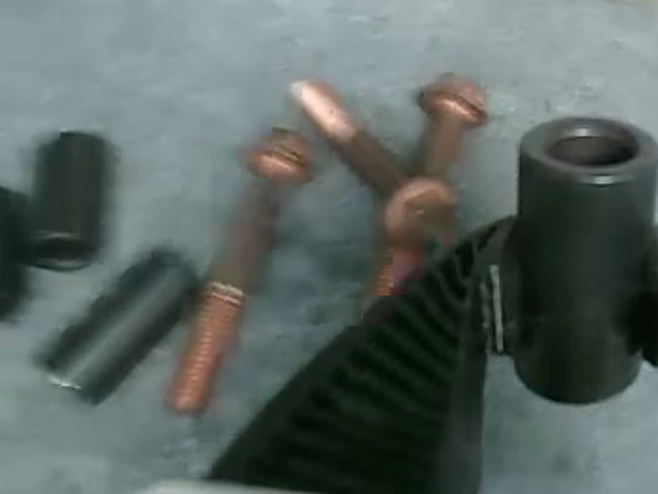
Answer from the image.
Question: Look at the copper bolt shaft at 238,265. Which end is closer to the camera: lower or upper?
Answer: the lower end

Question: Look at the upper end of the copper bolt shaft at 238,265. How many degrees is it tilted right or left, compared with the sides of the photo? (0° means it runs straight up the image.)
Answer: 22° right

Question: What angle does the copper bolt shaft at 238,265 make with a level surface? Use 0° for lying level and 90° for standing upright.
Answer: 4°

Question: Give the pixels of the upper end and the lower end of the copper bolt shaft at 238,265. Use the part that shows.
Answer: 293,132 and 179,412

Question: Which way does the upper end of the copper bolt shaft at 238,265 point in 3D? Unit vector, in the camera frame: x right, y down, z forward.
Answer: [0.27, -0.89, 0.36]

